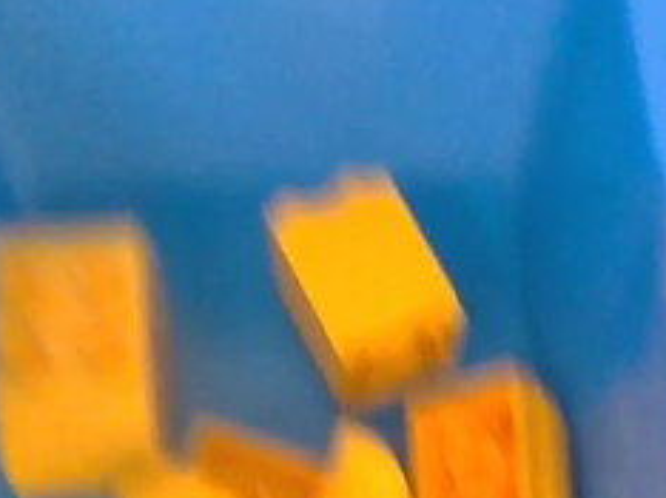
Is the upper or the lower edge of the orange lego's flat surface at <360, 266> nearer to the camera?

Lower

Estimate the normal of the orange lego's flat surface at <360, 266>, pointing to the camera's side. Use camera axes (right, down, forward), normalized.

(-0.03, -0.52, -0.85)

